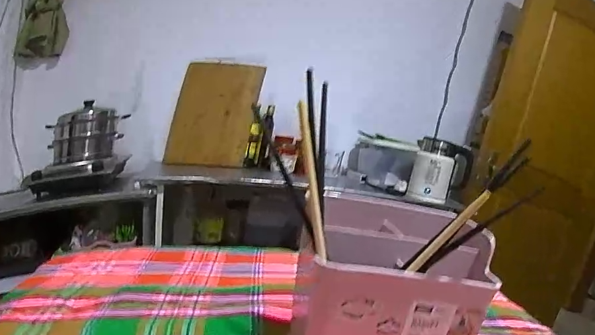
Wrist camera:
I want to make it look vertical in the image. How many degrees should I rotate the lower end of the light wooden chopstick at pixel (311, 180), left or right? Turn it left by 7 deg.
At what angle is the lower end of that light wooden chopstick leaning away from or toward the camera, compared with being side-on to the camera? Away by 3 deg.
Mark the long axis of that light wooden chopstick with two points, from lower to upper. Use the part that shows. (322, 261) and (302, 100)
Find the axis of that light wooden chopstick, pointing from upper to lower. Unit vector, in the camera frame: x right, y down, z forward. x=0.14, y=0.99, z=0.02
